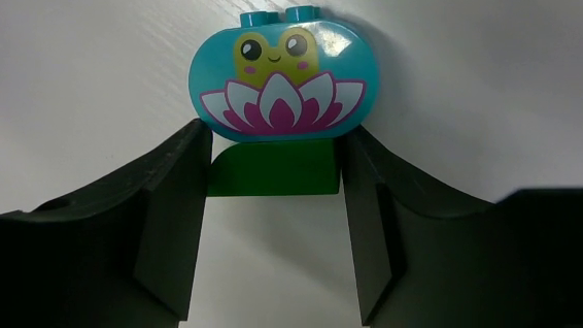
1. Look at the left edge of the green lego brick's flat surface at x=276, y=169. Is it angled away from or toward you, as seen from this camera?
away
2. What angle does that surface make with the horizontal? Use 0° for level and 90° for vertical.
3 degrees
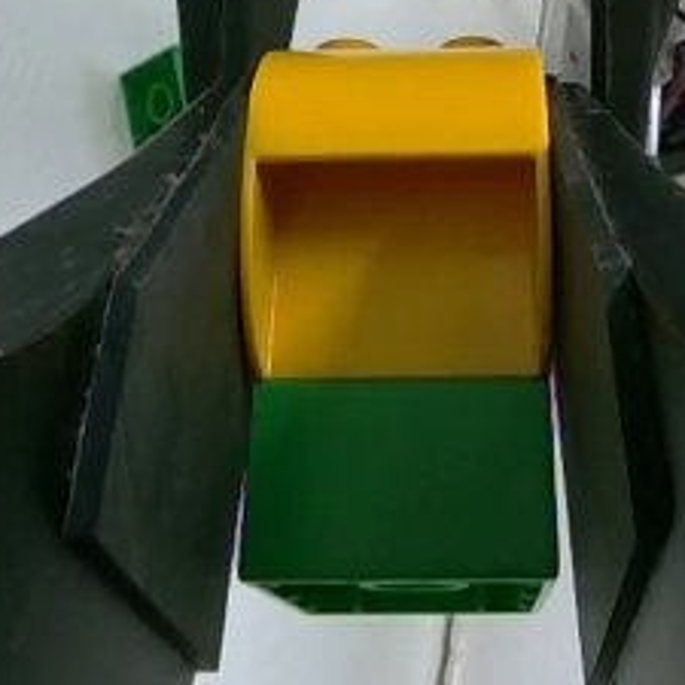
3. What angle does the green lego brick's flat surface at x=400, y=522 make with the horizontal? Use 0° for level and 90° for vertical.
53 degrees
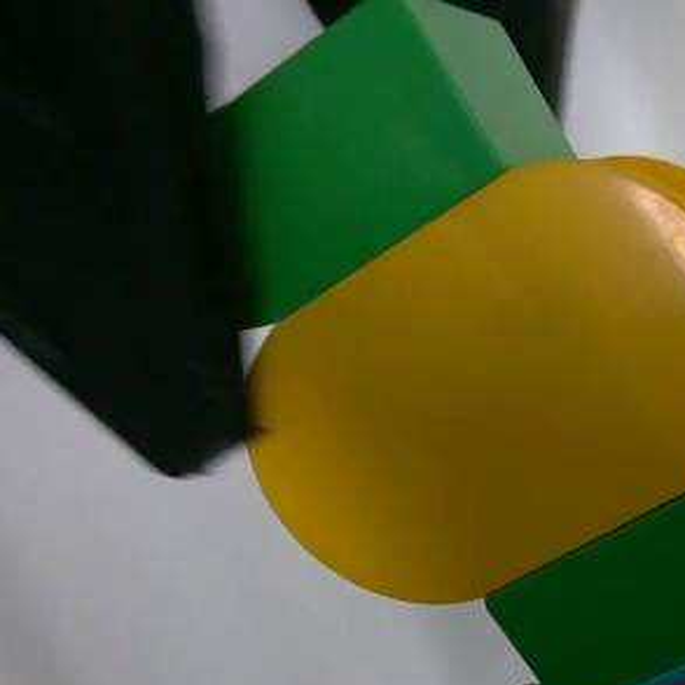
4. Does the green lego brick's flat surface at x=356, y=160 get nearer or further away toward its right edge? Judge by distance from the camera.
nearer
